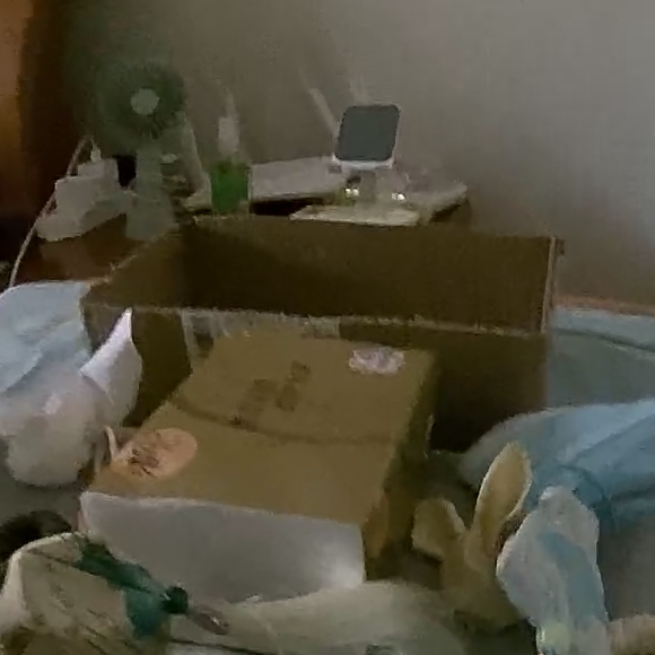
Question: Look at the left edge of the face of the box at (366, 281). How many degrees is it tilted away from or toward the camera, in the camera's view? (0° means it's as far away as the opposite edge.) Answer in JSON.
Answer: {"direction": "away", "degrees": 14}

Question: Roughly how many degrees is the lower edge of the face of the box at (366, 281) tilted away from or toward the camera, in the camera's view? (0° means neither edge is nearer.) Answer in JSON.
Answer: {"direction": "away", "degrees": 12}

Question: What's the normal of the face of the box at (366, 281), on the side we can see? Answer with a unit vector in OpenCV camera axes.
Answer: x=-0.28, y=0.25, z=-0.93

